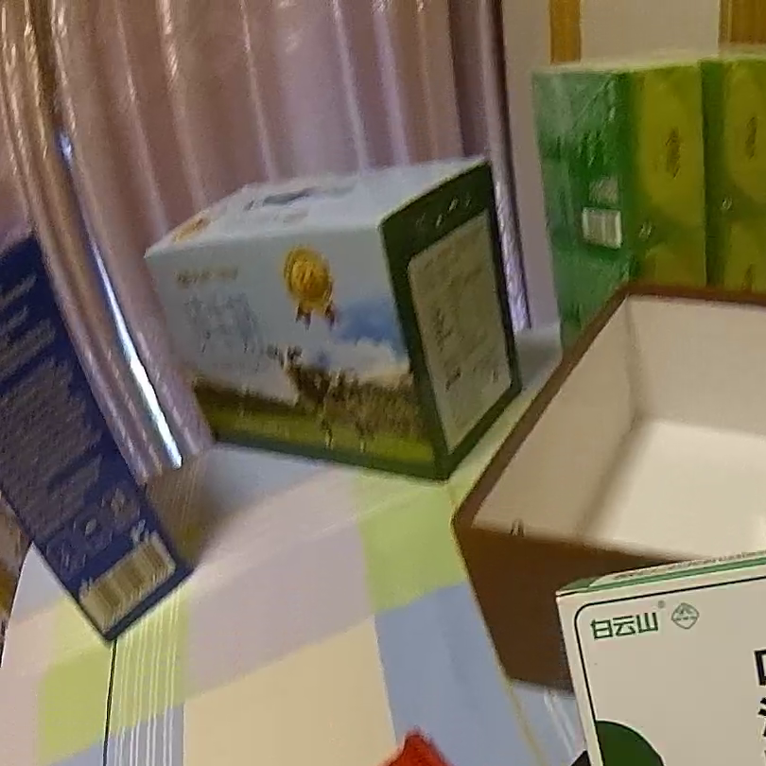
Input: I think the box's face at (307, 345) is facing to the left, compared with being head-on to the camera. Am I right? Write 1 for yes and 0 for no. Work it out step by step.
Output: Normal (right, down, forward): x=-0.56, y=0.53, z=-0.63
Result: 1
